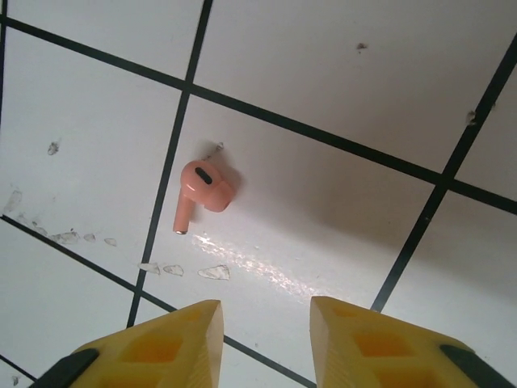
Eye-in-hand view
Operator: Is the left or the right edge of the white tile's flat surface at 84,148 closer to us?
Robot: the right edge
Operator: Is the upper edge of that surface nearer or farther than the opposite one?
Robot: nearer
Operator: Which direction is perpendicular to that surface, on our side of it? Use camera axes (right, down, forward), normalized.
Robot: (-0.31, 0.20, -0.93)
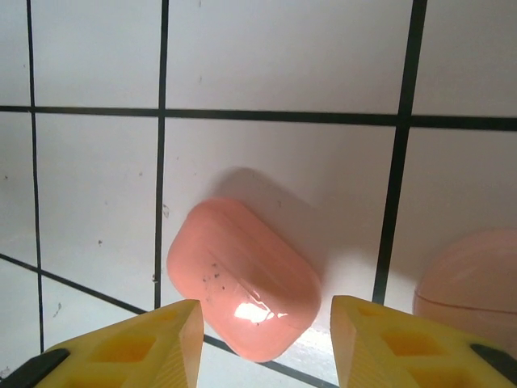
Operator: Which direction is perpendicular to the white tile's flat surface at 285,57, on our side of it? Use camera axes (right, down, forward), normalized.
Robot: (-0.44, 0.10, -0.89)
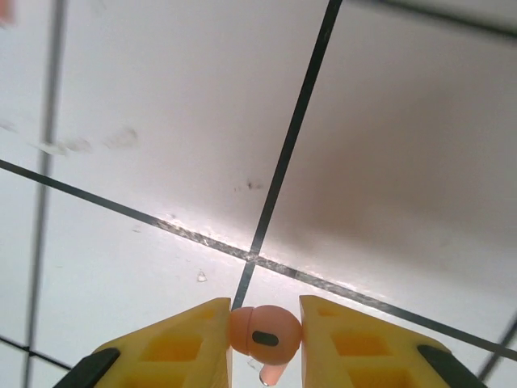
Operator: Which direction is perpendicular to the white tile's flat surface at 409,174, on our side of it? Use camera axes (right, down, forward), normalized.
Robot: (-0.20, 0.24, -0.95)
